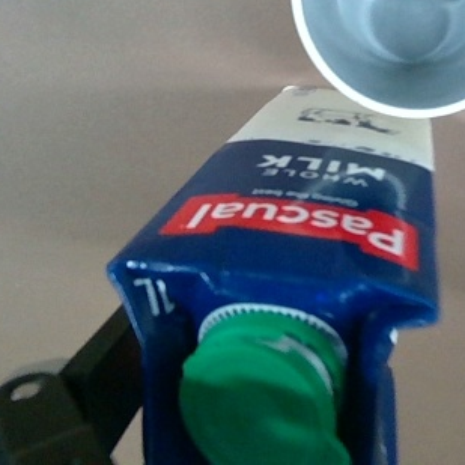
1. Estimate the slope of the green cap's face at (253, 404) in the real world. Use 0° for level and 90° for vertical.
5 deg
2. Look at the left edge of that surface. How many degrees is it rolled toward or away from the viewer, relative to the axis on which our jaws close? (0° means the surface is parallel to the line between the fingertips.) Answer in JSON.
{"direction": "away", "degrees": 9}
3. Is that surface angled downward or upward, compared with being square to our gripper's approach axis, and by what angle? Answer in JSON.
{"direction": "down", "degrees": 7}
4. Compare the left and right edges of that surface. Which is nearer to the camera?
the right edge
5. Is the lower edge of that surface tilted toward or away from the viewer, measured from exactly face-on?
away
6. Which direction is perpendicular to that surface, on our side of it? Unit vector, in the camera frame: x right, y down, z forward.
[-0.36, 0.39, -0.84]
